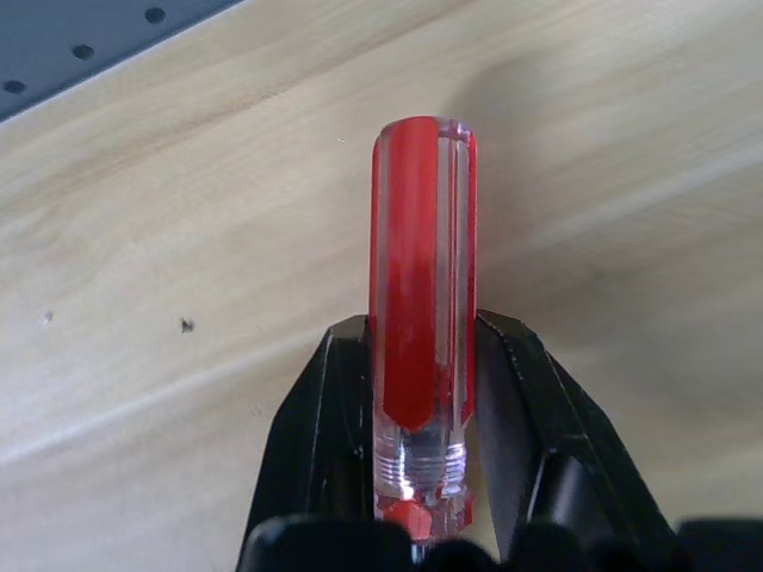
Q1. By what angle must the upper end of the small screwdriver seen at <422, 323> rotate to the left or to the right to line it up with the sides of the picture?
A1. Turn it to the left by 1°.

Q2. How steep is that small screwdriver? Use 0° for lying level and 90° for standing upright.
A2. 8°.

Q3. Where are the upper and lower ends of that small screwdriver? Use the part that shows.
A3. <424, 116> and <419, 544>

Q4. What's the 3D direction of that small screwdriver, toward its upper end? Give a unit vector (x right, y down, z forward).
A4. x=0.01, y=-1.00, z=-0.02

